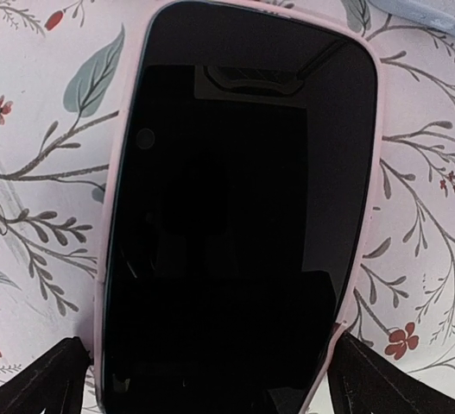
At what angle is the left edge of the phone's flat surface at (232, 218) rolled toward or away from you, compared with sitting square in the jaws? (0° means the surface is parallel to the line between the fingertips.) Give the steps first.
Normal (right, down, forward): [0.08, 0.10, -0.99]
Line between the fingertips: [1.00, -0.02, 0.08]
Result: 0°
